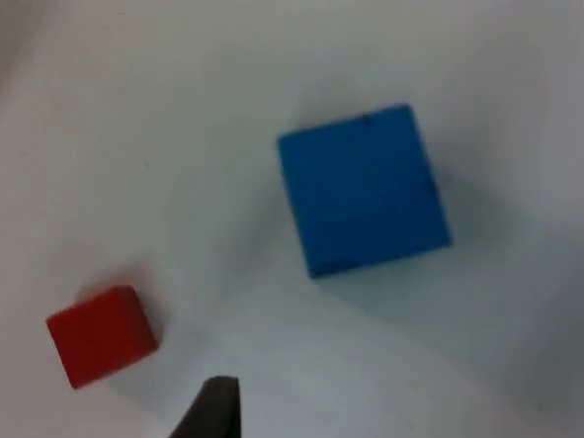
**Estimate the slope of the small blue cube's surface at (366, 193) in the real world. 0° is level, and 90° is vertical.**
1°

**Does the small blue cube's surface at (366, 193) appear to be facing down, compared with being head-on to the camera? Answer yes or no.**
no

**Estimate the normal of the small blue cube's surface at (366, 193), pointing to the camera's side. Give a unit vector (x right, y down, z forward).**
(0.00, -0.18, -0.98)

